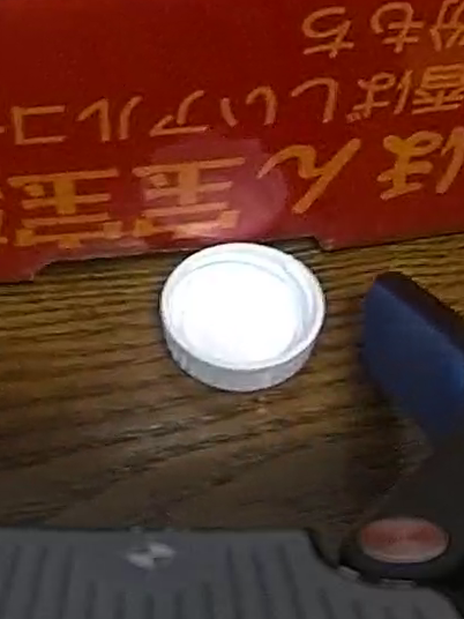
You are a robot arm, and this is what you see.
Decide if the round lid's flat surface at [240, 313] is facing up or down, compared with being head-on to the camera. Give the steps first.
Normal (right, down, forward): (0.08, -0.53, -0.85)
Result: Up
